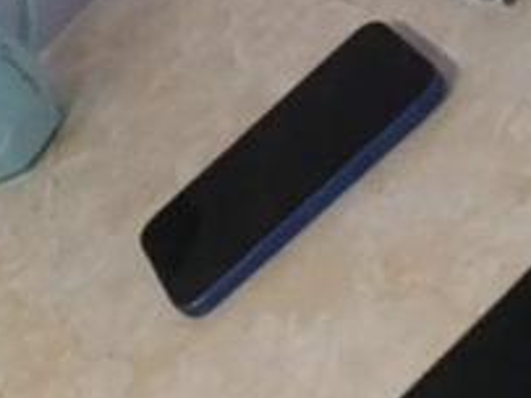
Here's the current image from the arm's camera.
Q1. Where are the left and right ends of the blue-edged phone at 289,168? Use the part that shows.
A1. 163,291 and 414,45

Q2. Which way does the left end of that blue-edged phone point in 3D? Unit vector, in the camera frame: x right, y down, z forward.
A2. (-0.72, 0.70, 0.01)

